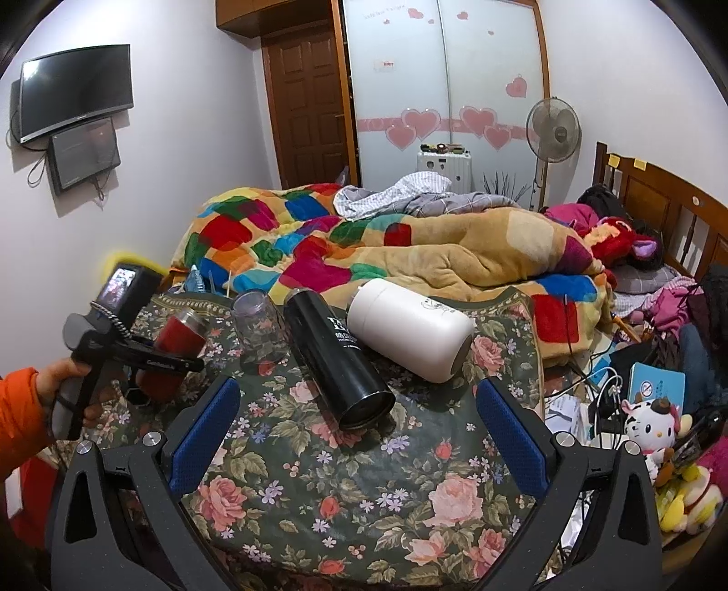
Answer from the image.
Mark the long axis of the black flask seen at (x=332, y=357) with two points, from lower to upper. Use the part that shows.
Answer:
(x=372, y=424) and (x=294, y=289)
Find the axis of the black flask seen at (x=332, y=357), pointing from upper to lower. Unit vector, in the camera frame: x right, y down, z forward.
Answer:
[0.46, 0.52, -0.73]
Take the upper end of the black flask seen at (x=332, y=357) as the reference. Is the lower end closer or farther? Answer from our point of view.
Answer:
Closer
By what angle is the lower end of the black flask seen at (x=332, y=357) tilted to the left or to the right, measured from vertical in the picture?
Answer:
To the right by 30°
